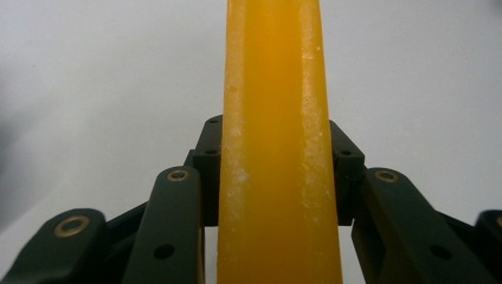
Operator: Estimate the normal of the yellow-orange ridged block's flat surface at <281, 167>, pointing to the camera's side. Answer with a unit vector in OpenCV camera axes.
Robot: [0.00, -0.27, -0.96]
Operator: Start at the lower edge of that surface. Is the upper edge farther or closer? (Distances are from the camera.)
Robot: Farther
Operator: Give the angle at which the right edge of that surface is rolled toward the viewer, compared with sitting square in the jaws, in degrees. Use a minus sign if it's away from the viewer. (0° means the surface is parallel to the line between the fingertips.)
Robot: 0
